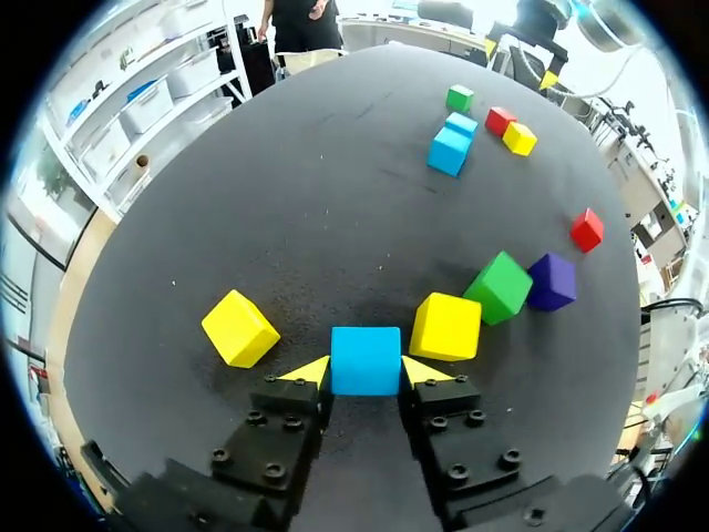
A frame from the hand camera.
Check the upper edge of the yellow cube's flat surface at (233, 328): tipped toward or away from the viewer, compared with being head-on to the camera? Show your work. Normal (right, down, forward): [0.01, -0.42, -0.91]
Result: away from the viewer
